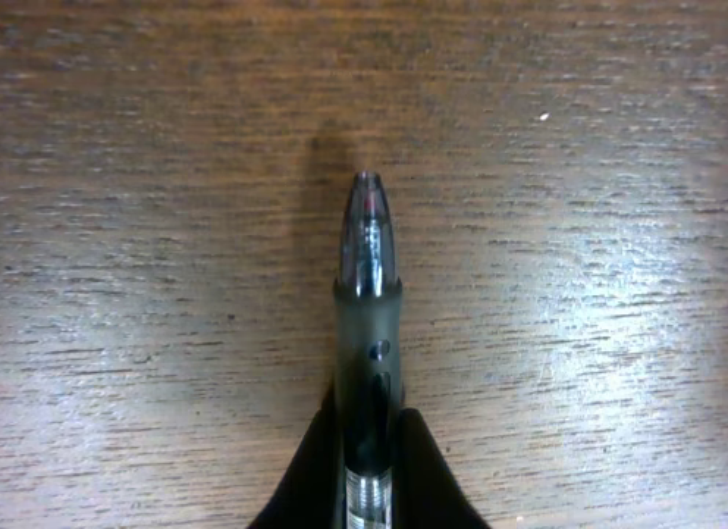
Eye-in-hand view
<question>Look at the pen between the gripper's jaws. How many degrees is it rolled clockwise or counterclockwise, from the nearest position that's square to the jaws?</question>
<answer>clockwise by 1°</answer>
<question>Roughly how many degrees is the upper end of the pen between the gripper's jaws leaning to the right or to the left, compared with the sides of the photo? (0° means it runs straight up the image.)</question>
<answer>to the right by 1°</answer>
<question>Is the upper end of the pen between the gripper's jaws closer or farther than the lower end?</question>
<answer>closer</answer>
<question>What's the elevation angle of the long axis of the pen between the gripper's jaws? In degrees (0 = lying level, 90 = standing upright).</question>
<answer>11°</answer>
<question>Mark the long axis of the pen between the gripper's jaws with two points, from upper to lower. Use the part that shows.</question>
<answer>373,172 and 365,528</answer>
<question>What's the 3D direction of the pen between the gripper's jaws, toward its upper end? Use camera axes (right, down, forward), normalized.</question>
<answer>(0.02, -0.95, -0.32)</answer>
